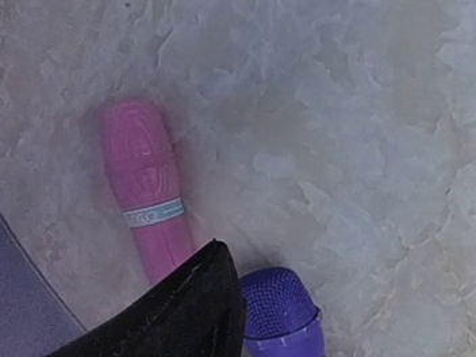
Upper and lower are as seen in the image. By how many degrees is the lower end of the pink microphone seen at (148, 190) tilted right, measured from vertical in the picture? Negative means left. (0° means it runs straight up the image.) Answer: 16
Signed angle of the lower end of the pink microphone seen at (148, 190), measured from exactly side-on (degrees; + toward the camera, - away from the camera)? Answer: -5
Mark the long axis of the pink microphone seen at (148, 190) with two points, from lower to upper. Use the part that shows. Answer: (177, 277) and (125, 100)
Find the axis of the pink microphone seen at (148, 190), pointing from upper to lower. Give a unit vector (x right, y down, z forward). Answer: (0.27, 0.96, 0.11)
